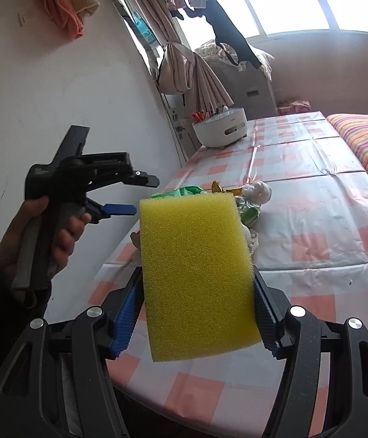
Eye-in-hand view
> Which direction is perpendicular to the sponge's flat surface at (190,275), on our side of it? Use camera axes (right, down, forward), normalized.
[0.00, -0.47, -0.88]
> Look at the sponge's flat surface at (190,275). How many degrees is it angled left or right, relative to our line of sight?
Right by 1 deg.
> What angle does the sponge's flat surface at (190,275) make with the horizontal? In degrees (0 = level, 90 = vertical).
35 deg.
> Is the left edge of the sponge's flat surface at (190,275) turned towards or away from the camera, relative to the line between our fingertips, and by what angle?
Towards the camera by 2 deg.
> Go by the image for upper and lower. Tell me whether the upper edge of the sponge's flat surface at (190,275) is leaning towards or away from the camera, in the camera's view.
Away from the camera.
